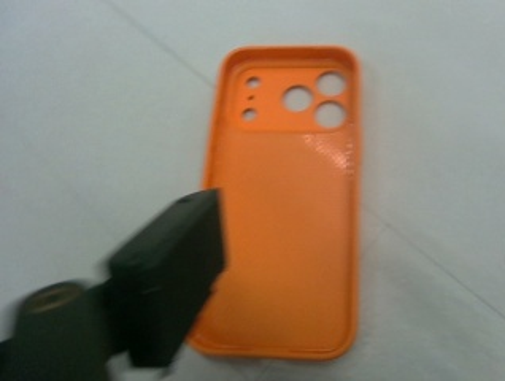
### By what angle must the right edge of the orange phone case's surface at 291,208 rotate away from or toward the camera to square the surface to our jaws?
turn it away from the camera by 2°

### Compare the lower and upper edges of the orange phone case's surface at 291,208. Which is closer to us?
the lower edge

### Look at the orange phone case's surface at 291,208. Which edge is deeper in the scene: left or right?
the left edge

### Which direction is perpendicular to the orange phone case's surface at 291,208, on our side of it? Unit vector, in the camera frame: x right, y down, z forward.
[-0.25, -0.31, -0.92]

